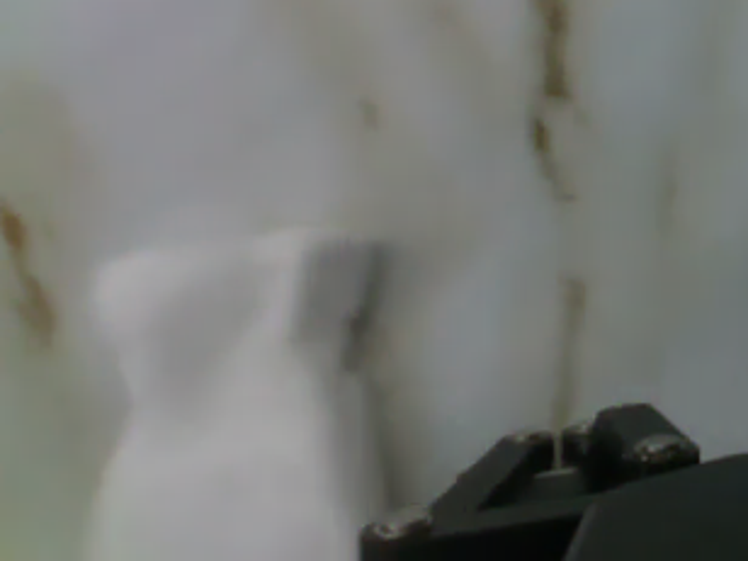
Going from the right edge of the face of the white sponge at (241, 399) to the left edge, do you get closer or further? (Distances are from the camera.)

further

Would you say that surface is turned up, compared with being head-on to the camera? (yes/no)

no

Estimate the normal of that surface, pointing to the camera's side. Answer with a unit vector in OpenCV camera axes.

(-0.32, 0.11, -0.94)

